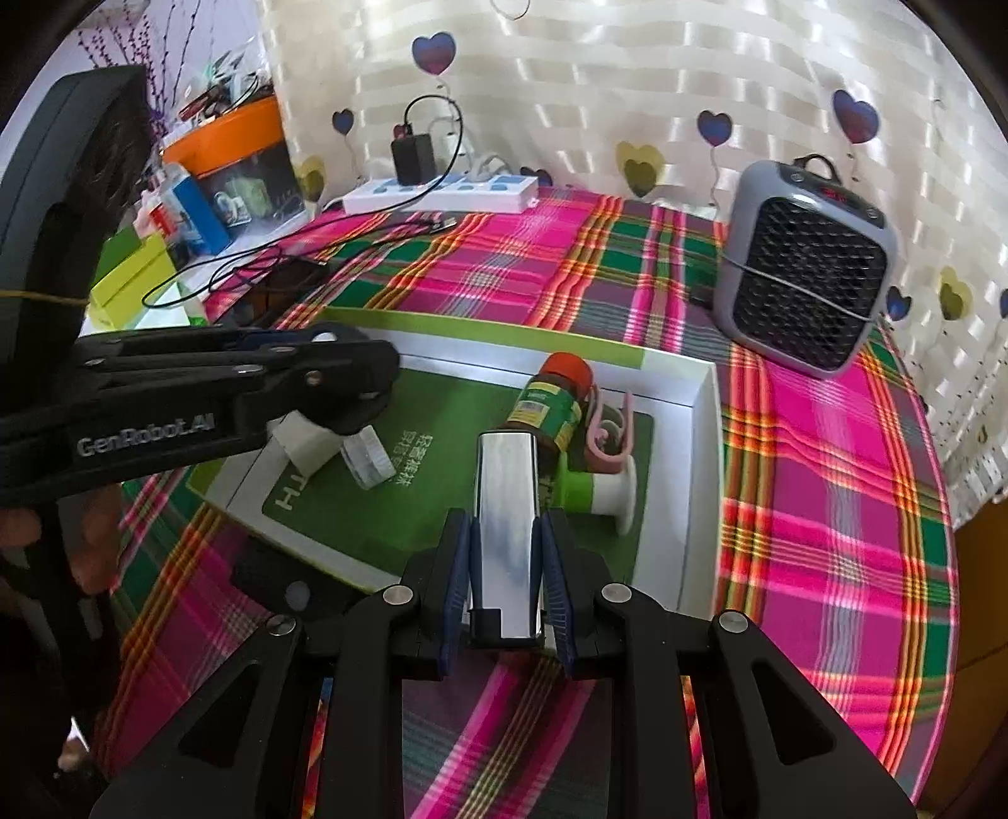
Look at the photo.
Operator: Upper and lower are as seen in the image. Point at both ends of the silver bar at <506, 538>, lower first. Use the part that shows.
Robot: <502, 645> and <510, 431>
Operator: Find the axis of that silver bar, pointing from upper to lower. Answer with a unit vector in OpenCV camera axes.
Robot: (-0.03, 0.80, -0.60)
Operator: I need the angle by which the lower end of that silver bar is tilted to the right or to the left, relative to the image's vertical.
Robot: 2° left
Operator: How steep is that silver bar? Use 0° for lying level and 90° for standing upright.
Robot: 2°
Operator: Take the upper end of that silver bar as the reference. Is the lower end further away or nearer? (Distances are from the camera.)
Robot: Nearer
